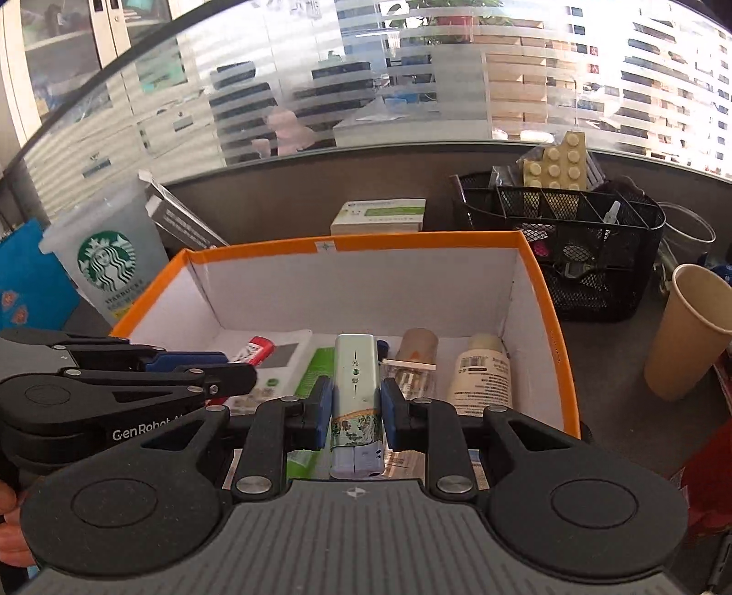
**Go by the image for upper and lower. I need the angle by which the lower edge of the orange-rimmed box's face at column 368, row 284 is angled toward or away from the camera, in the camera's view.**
Away by 37 degrees.

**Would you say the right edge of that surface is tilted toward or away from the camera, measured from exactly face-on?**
Toward.

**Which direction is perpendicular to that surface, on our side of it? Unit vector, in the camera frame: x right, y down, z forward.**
x=-0.18, y=0.62, z=-0.76

